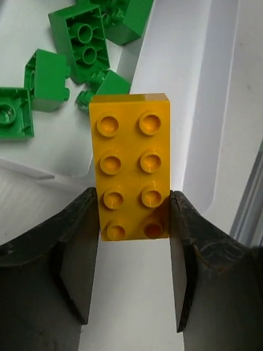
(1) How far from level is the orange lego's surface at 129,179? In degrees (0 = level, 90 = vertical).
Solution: 37 deg.
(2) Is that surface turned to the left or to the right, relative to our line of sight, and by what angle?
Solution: 2 deg to the right.
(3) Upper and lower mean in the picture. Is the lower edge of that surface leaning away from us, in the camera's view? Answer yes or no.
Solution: Yes.
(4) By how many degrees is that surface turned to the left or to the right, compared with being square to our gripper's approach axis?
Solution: 6 deg to the right.
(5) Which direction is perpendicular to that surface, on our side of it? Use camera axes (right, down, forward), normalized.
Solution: x=0.03, y=0.36, z=-0.93
